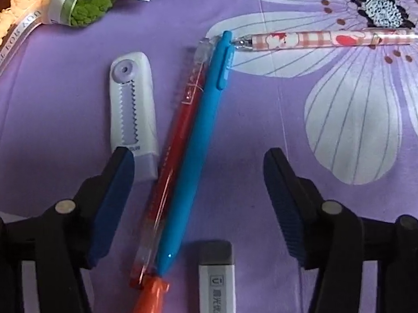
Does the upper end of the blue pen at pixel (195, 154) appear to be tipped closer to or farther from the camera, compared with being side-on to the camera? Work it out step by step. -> Ends: upper (229, 31); lower (160, 276)
Axis, lower to upper (right, down, forward): x=0.25, y=-0.95, z=0.19
Result: Farther.
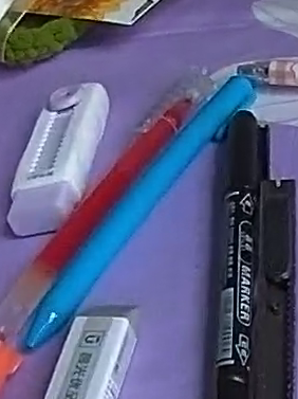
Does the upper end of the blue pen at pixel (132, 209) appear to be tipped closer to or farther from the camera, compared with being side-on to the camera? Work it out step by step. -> Ends: upper (247, 77); lower (27, 350)
Axis, lower to upper (right, down, forward): x=0.51, y=-0.66, z=0.55
Result: Farther.
